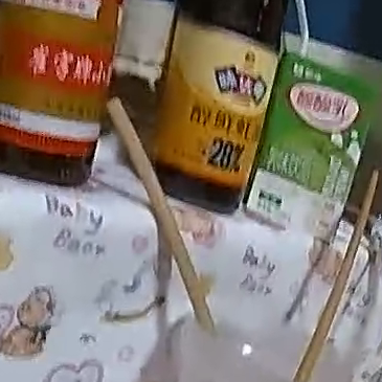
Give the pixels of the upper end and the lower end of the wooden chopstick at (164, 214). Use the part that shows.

(109, 99) and (211, 333)

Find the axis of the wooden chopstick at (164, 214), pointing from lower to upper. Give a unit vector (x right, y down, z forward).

x=-0.39, y=-0.92, z=-0.03

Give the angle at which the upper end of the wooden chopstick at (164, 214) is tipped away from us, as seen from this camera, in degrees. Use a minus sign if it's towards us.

-3

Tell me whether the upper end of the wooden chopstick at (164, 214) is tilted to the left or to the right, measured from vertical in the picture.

Left

